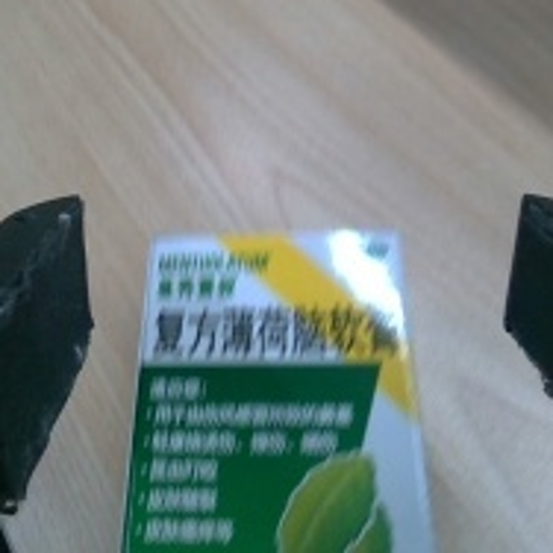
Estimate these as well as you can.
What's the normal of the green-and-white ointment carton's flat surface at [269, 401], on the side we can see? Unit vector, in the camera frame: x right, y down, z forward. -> [-0.09, -0.40, -0.91]
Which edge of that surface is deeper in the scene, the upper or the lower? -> The upper edge.
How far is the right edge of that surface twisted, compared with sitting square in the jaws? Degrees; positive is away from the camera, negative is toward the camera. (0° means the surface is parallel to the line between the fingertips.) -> -8
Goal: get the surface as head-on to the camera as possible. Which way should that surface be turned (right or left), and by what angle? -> Turn it right by 6°.
